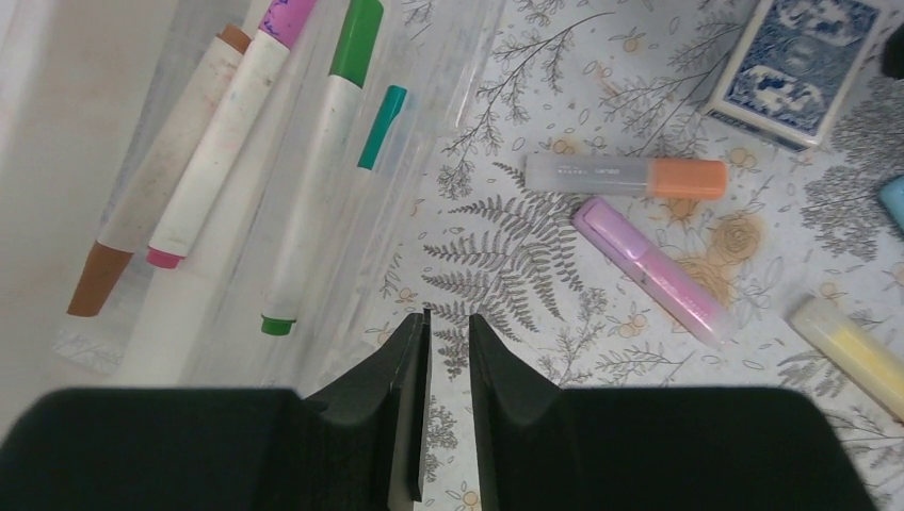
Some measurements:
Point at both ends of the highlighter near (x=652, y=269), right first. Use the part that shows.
(x=730, y=338) and (x=582, y=207)
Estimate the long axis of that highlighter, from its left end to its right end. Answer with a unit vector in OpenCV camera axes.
[0.74, 0.67, -0.06]
